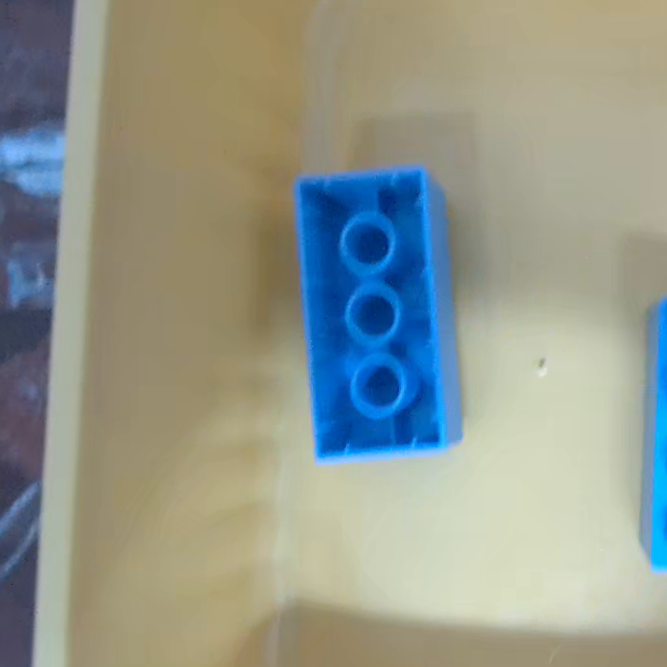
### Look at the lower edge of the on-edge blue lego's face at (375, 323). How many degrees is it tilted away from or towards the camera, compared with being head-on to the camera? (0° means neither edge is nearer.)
4 degrees towards.

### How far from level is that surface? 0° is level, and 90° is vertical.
4 degrees.

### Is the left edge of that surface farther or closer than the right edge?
Farther.

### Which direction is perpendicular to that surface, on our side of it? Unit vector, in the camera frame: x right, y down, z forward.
[-0.31, -0.05, -0.95]

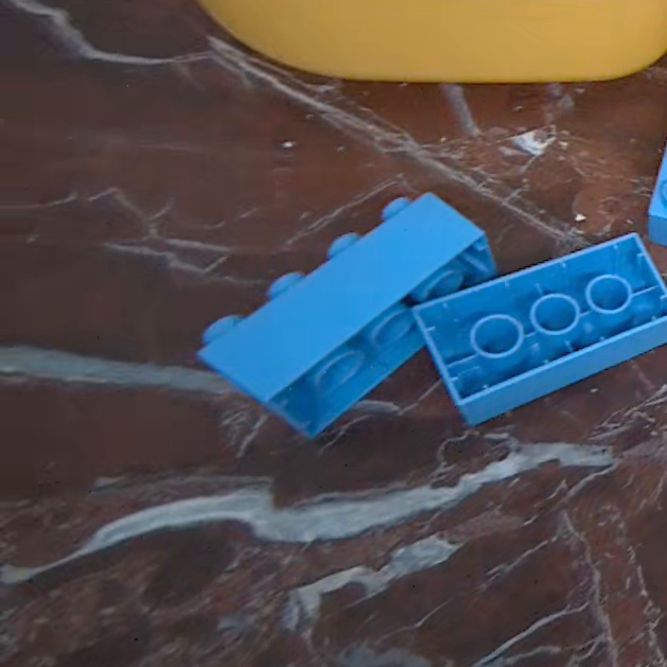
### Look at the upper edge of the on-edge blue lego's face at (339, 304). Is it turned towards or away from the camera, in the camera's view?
Away.

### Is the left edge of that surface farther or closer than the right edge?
Farther.

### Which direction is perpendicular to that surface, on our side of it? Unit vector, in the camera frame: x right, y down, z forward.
[-0.26, -0.40, -0.88]

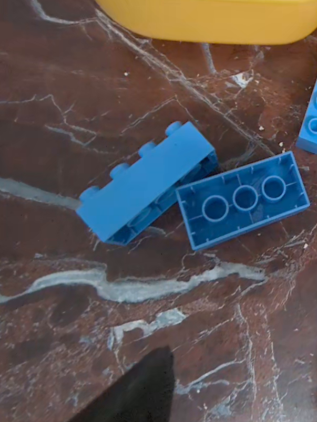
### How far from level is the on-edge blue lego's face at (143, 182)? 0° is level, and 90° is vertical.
1 degree.

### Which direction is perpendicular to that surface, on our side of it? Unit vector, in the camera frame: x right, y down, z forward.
[-0.21, -0.14, -0.97]

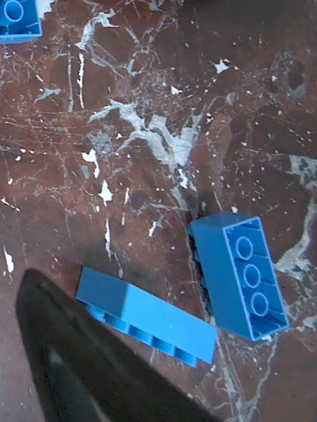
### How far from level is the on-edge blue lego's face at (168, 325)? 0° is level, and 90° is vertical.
1 degree.

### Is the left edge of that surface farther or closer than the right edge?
Closer.

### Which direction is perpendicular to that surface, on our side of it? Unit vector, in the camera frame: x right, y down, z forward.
[0.78, 0.09, -0.62]

